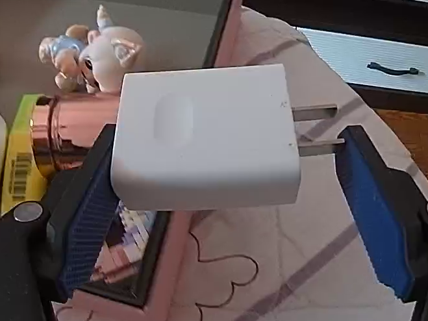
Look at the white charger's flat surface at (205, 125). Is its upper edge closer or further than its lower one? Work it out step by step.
Normal (right, down, forward): [-0.06, -0.47, -0.88]
Result: further
